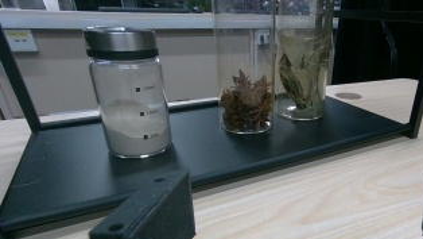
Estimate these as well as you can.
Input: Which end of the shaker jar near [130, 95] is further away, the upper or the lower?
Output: the lower end
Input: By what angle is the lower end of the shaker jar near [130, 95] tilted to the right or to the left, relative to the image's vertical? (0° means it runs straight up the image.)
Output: 10° to the right
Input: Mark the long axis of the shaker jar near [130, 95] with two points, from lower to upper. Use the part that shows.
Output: [141, 157] and [119, 27]
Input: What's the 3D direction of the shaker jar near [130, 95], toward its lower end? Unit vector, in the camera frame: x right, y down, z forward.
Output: (0.04, 0.96, 0.27)
